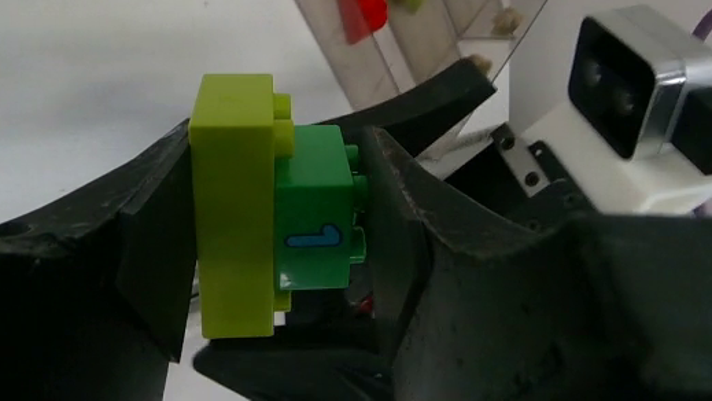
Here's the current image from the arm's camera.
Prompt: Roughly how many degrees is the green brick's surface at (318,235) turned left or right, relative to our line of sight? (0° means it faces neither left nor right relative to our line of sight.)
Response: 6 degrees right

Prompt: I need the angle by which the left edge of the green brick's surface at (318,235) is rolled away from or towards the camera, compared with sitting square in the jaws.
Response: 4 degrees towards

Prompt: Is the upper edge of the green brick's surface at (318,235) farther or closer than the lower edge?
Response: closer

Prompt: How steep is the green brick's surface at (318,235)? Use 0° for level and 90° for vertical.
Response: 40 degrees

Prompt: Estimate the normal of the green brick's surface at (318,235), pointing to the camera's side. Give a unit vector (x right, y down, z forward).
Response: (0.14, 0.52, -0.84)

